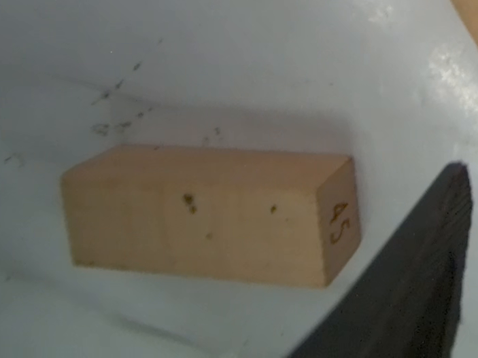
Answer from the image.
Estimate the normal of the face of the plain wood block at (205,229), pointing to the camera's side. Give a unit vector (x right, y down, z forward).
(-0.64, 0.46, -0.61)
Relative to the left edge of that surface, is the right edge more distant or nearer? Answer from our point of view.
nearer
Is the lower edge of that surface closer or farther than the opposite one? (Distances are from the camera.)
farther
